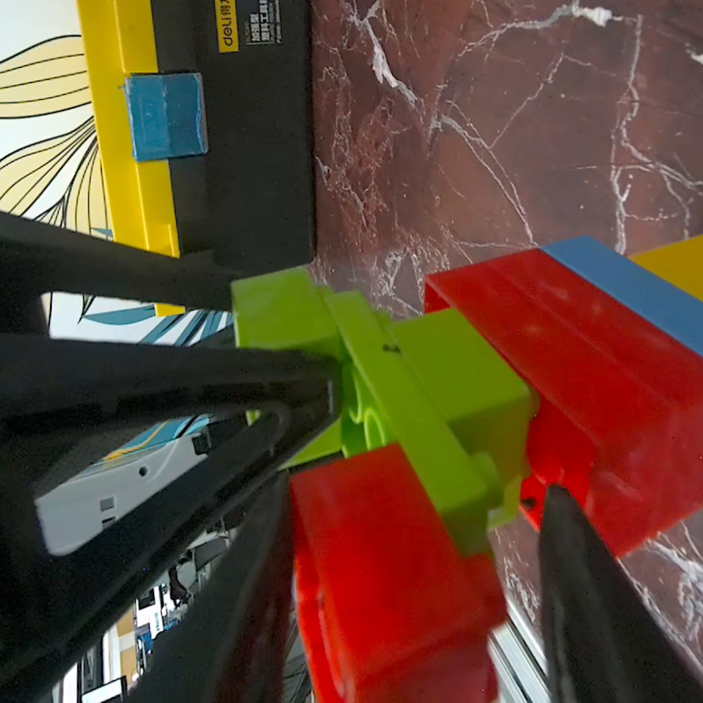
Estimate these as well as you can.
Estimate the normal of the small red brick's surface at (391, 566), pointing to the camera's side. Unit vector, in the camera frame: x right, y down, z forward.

(0.00, -0.79, -0.61)

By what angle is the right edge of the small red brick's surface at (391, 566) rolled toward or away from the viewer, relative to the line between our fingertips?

away by 3 degrees

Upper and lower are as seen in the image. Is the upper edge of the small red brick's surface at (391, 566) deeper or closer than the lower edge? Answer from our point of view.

deeper

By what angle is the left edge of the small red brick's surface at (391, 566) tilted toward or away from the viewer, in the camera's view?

toward by 2 degrees

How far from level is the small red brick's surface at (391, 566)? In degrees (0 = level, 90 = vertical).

90 degrees

